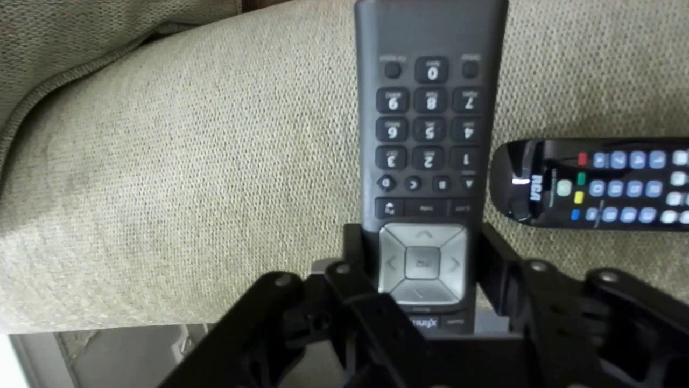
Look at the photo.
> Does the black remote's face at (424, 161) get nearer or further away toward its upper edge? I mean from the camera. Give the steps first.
Normal (right, down, forward): (-0.11, 0.28, -0.95)
Result: nearer
